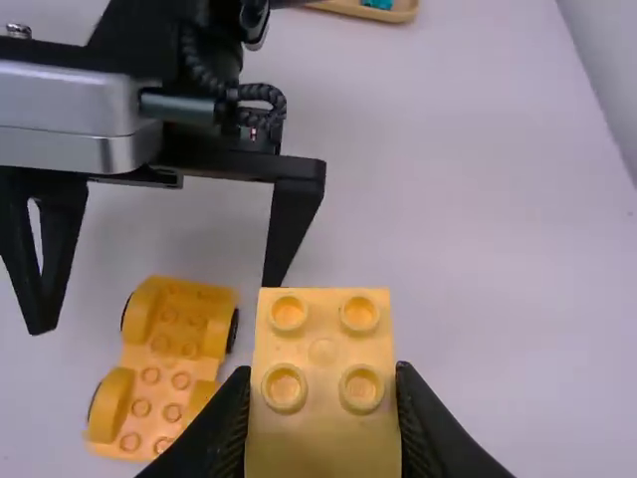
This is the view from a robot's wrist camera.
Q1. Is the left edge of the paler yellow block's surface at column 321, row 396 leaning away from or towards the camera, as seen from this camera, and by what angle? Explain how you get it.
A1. Normal (right, down, forward): (0.00, -0.39, -0.92)
Result: 1° towards.

